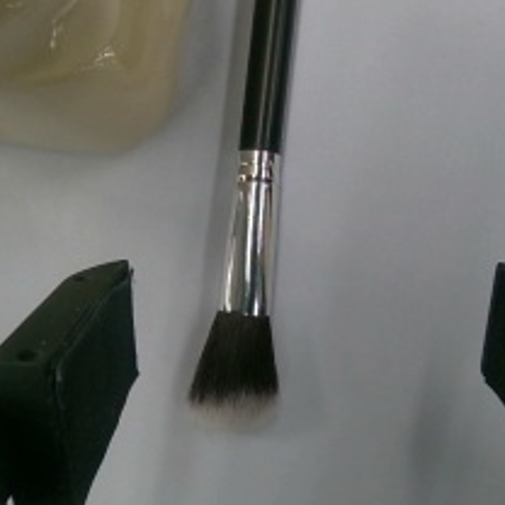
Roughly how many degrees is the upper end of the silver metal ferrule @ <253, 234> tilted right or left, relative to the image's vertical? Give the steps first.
Ends: upper <260, 151>; lower <247, 314>
Result: Right by 4 degrees
